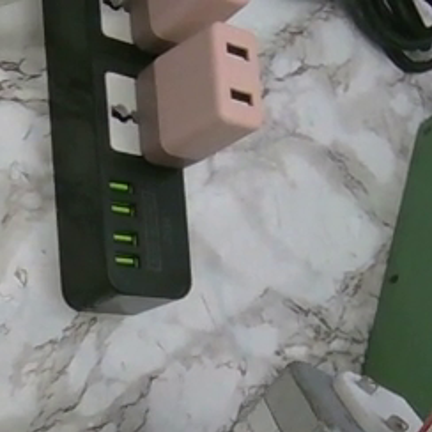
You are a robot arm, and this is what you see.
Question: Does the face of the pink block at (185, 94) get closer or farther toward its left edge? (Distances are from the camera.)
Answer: Farther.

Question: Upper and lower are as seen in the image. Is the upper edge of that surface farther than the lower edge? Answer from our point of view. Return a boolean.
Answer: True

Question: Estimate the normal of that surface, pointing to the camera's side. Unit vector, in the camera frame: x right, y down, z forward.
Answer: (-0.67, -0.12, -0.73)

